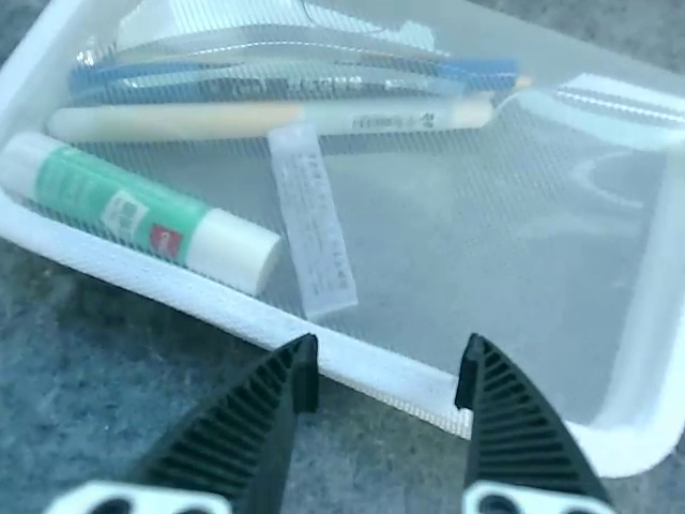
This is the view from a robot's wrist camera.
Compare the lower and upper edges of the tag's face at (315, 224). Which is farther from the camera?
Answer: upper
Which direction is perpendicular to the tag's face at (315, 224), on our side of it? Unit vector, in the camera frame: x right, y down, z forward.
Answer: x=0.04, y=-0.25, z=-0.97
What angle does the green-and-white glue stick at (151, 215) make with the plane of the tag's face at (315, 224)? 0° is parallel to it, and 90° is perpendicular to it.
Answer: 7°
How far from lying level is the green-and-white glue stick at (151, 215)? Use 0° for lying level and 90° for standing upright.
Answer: 7°
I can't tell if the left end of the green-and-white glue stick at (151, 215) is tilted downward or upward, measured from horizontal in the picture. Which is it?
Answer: up
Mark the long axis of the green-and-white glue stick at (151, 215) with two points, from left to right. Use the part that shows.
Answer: (1, 151) and (273, 268)
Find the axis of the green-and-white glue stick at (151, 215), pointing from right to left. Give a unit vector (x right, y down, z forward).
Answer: x=-0.91, y=-0.40, z=-0.05
